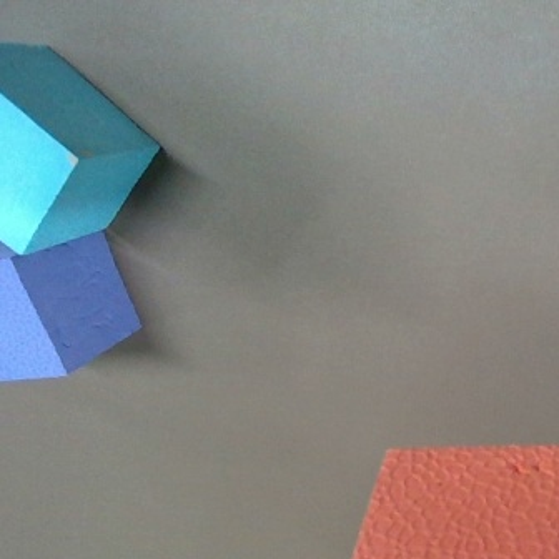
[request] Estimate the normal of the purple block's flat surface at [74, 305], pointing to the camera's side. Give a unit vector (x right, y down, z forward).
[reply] x=0.88, y=-0.12, z=-0.47
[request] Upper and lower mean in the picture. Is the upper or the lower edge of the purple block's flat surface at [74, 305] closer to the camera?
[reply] lower
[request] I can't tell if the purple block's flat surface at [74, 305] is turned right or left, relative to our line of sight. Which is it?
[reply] right
